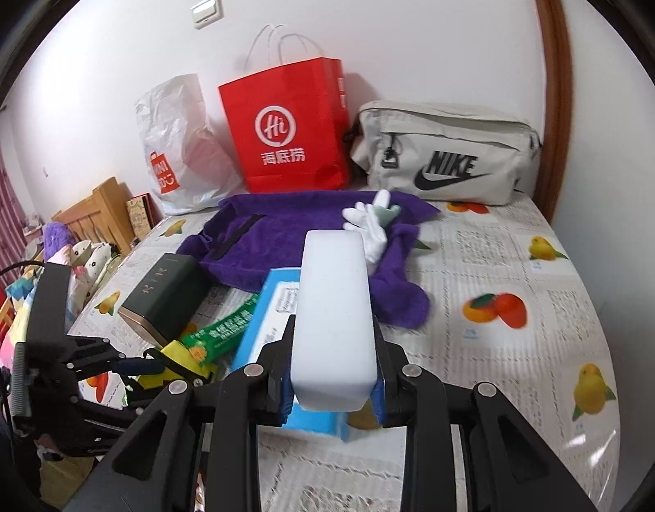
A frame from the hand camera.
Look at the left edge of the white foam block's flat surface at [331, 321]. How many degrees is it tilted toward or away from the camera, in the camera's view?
away by 1 degree
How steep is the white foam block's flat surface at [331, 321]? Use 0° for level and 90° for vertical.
14 degrees
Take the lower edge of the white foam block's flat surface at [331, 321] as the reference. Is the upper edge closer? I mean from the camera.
no
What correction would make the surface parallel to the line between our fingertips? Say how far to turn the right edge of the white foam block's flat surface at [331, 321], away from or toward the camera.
turn it away from the camera by 1 degree
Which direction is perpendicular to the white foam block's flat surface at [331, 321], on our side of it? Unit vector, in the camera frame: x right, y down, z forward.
x=-0.03, y=-0.61, z=-0.79
